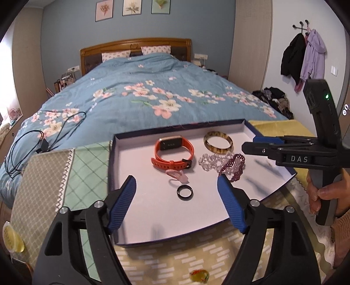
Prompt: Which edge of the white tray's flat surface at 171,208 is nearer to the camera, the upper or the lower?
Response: the lower edge

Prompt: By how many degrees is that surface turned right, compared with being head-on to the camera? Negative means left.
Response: 1

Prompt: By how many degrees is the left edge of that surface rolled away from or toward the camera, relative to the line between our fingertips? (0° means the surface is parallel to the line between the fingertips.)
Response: 2° toward the camera

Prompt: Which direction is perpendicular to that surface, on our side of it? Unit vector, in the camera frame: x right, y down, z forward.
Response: [0.05, -0.76, -0.65]

